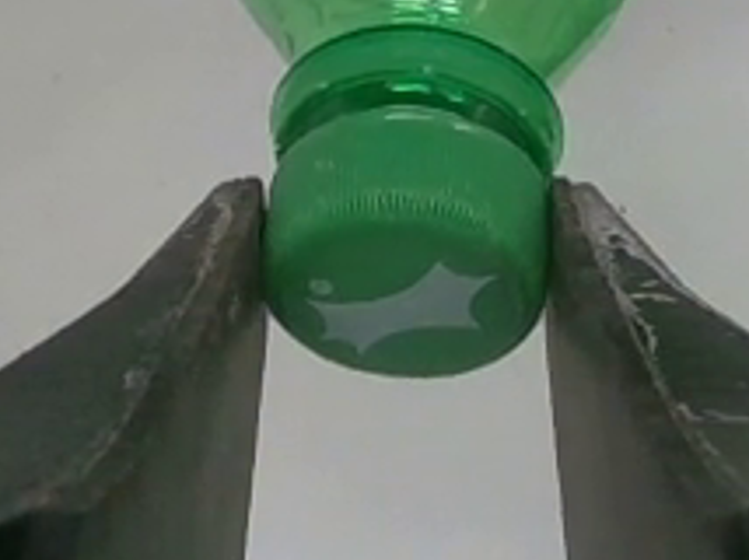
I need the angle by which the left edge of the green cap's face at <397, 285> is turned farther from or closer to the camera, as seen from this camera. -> 2 degrees farther.
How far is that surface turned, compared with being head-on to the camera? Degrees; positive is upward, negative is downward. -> -45
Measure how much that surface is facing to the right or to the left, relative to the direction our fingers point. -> 1 degree left.
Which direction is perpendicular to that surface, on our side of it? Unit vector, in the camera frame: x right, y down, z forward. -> (-0.04, 0.70, -0.71)
